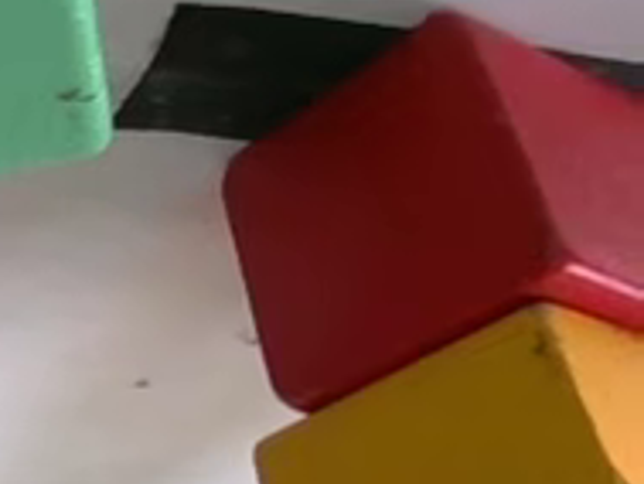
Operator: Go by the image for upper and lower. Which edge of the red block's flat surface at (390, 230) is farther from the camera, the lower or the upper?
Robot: the upper edge
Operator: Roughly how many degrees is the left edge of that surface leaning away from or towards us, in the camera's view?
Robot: 42 degrees away from us
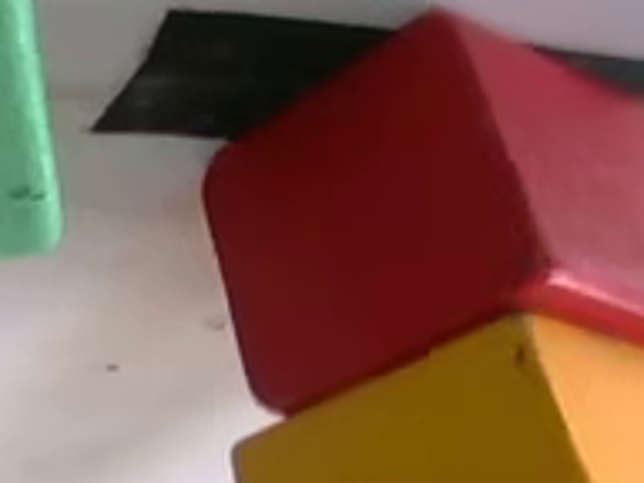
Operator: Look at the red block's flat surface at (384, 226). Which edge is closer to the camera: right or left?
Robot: the right edge
